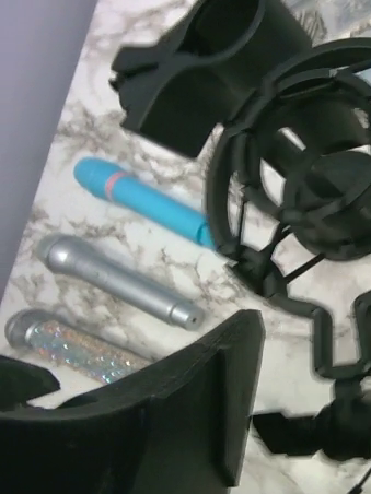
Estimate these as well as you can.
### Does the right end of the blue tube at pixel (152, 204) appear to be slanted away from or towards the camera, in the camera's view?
towards

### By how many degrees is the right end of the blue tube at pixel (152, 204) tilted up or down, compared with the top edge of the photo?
down by 28°

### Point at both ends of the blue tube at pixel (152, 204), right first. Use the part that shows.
(219, 240) and (76, 163)

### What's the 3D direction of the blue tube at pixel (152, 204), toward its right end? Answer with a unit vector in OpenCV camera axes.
(0.68, 0.40, -0.61)

